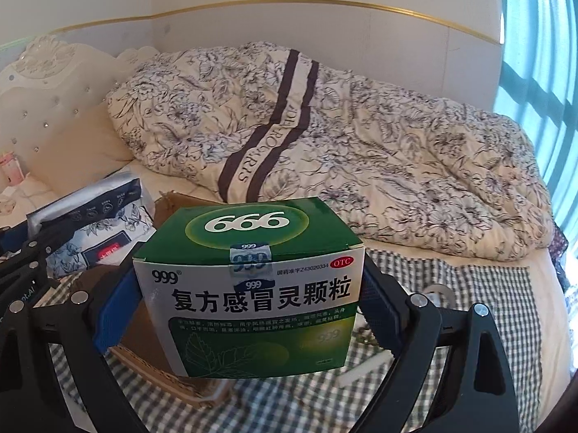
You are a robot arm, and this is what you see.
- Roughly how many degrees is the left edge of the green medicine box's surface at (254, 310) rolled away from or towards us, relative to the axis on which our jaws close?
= 1° away.
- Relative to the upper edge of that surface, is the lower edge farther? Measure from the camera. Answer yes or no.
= Yes.
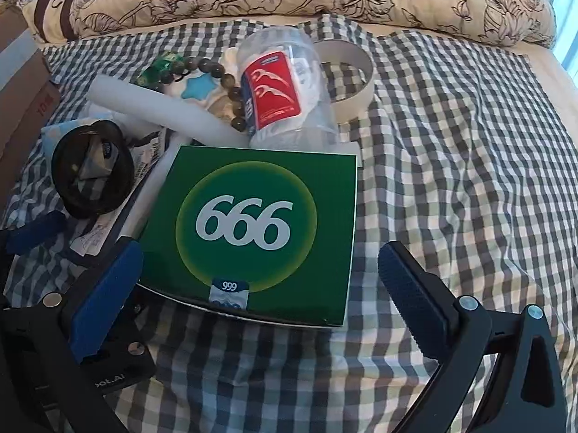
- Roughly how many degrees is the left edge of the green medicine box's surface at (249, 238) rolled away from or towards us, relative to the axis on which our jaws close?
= 11° away.
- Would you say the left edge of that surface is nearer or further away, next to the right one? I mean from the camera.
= Further away.
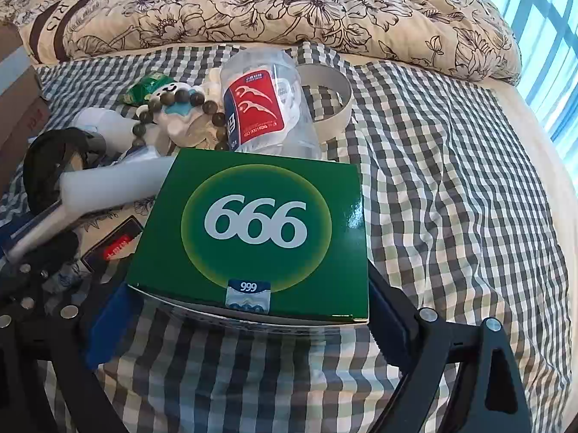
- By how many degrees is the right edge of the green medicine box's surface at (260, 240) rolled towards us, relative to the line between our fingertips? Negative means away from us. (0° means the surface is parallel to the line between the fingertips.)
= 3
